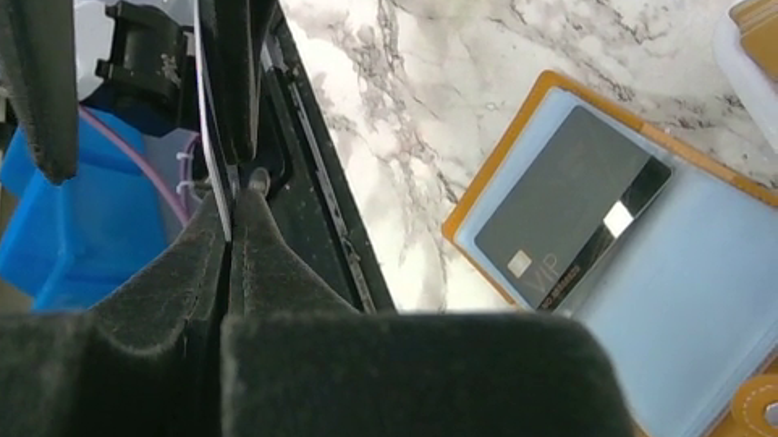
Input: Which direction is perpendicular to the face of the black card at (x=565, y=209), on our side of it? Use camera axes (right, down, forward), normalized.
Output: x=-0.70, y=-0.14, z=-0.70
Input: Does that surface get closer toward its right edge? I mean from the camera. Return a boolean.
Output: True
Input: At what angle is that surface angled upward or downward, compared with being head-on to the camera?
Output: 9 degrees upward
